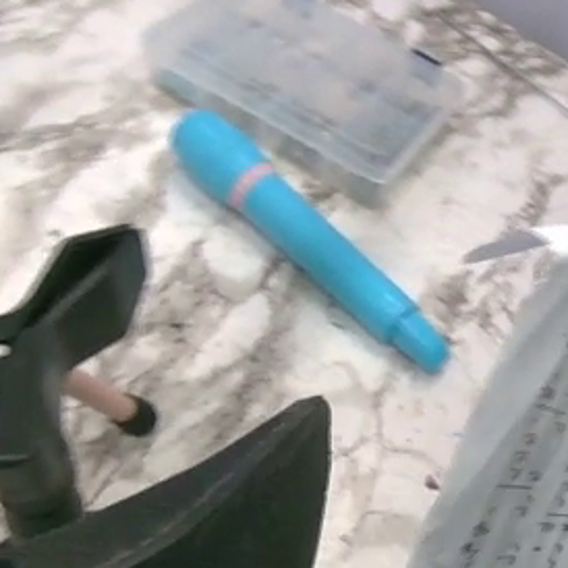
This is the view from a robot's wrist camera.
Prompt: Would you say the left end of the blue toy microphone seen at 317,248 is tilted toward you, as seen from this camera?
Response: no

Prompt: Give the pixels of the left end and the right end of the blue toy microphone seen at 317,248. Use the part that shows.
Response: 179,121 and 443,364

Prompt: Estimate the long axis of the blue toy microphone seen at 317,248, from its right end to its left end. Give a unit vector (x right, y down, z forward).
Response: x=-0.67, y=-0.65, z=0.35

